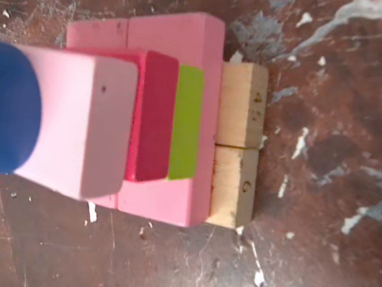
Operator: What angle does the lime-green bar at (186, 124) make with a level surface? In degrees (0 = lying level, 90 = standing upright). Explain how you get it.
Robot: Ends: upper (191, 66); lower (181, 180)
Axis, lower to upper (right, down, forward): (0.09, -0.99, -0.05)
Up: (-0.50, 0.02, -0.86)
Result: 1°
